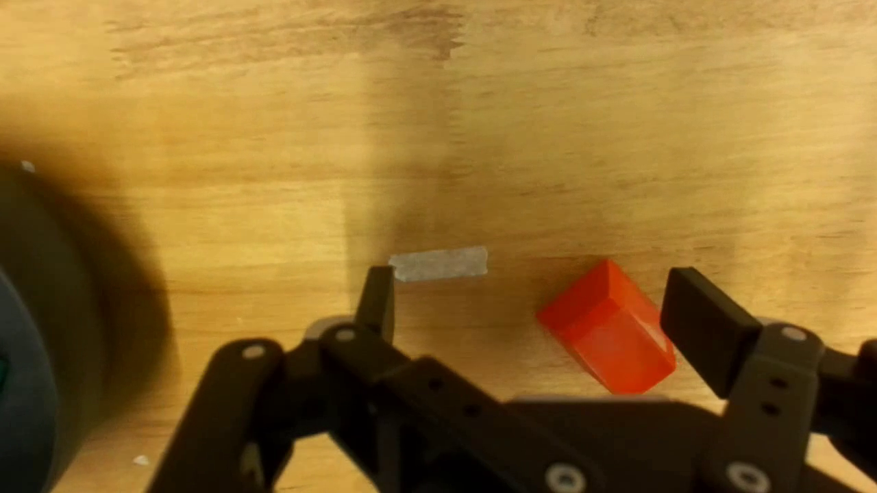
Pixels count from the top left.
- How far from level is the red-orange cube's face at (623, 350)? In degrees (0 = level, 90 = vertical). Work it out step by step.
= Normal (right, down, forward): x=-0.11, y=0.29, z=-0.95
Up: x=-0.06, y=0.30, z=-0.95
Result: 3 degrees.
